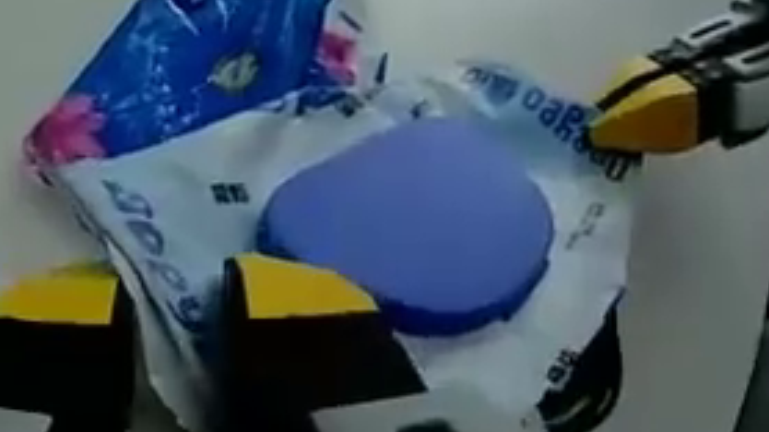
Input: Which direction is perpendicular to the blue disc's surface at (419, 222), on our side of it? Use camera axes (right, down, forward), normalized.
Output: x=0.41, y=-0.58, z=-0.71
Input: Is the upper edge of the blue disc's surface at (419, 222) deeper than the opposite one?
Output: yes
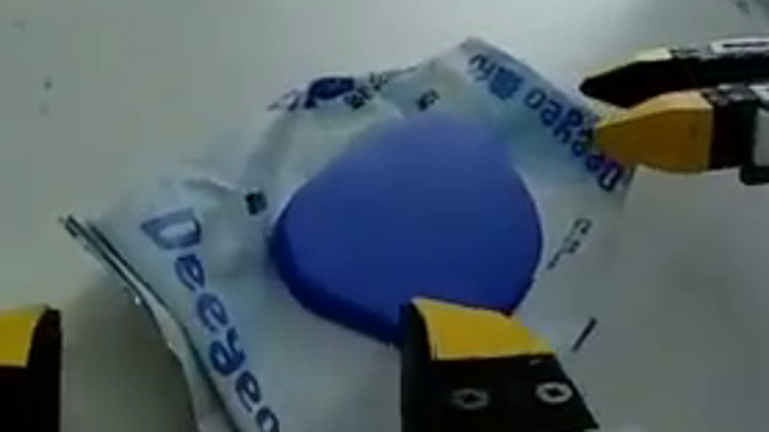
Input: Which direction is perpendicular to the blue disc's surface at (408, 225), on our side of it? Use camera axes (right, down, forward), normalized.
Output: x=0.45, y=-0.57, z=-0.69
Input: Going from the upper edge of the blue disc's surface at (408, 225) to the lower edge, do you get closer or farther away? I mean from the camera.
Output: closer
